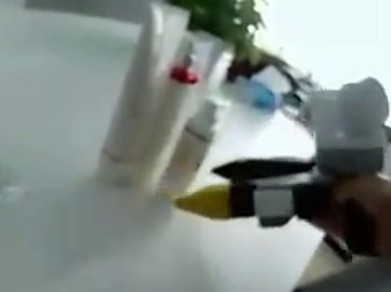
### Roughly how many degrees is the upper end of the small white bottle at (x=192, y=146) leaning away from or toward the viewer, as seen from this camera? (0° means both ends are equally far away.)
20° toward

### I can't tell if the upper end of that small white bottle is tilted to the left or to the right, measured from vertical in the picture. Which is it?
right

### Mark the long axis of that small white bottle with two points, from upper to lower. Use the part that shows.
(x=217, y=98) and (x=166, y=194)

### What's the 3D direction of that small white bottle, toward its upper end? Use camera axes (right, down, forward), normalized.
x=0.46, y=-0.83, z=-0.32

